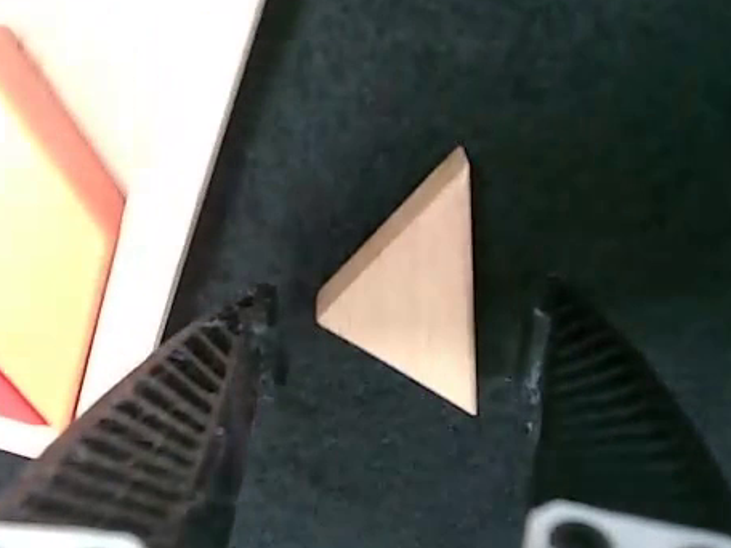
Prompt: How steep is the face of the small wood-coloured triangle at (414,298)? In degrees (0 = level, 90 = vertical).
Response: 1°

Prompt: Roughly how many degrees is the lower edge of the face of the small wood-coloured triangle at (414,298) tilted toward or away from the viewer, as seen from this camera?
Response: away from the viewer by 37°

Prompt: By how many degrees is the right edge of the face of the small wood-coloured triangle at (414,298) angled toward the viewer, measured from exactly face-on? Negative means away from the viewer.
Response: -3

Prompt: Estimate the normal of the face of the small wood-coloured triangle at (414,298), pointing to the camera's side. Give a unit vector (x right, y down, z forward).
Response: x=-0.01, y=0.57, z=-0.82

